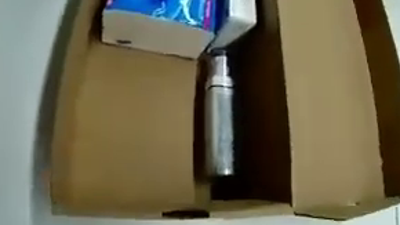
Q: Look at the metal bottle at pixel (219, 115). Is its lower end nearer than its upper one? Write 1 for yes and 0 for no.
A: 1
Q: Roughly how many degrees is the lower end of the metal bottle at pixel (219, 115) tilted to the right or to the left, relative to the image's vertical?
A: 1 degree to the right
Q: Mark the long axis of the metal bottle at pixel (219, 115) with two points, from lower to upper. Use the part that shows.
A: (221, 177) and (218, 53)
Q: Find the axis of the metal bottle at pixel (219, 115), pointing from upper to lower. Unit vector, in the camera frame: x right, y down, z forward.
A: x=0.00, y=0.94, z=-0.35
